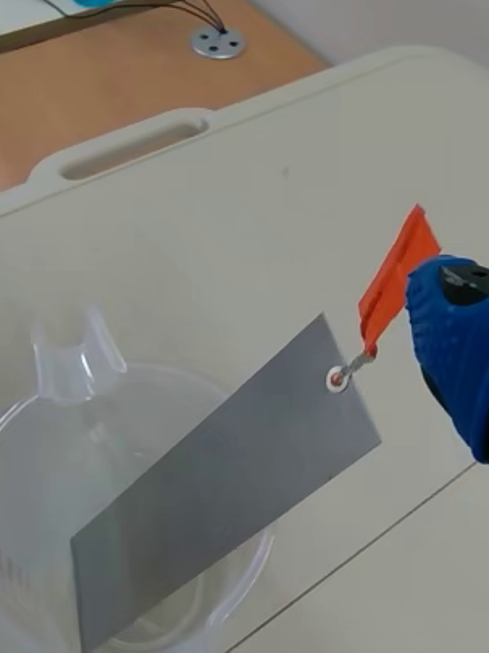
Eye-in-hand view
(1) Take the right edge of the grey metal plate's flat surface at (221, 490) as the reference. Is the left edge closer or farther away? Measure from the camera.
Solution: farther away
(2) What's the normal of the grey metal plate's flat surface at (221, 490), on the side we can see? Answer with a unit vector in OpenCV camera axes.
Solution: x=-0.70, y=-0.14, z=-0.71
